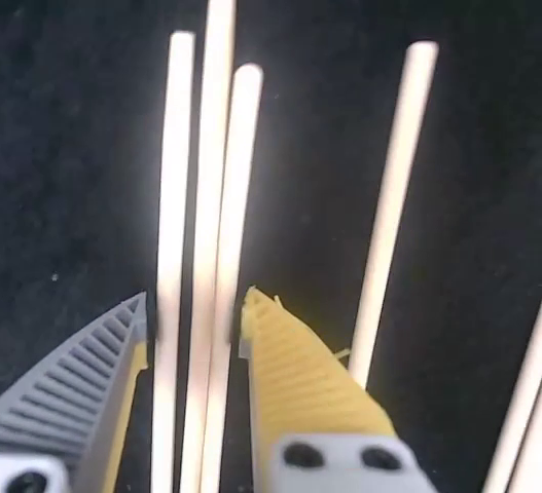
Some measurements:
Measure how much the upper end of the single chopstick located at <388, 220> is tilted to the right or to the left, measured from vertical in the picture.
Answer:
Right by 11 degrees
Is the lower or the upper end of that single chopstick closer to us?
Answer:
Upper
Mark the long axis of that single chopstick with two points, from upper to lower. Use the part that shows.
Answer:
<423, 41> and <355, 385>
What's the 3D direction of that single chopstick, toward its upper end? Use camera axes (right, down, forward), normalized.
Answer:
[0.12, -0.95, -0.28]
